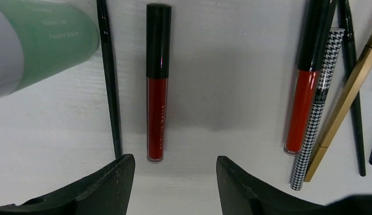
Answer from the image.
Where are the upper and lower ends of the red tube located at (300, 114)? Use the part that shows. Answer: (309, 70) and (291, 155)
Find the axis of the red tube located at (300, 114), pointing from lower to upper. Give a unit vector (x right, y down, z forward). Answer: x=-0.09, y=-0.89, z=-0.45
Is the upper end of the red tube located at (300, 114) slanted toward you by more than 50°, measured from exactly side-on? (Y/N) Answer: N
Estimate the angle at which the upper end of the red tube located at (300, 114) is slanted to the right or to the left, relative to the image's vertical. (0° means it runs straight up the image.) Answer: To the right by 12°.
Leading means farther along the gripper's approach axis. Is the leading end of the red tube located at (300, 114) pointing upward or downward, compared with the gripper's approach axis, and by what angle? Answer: Upward by 73°.
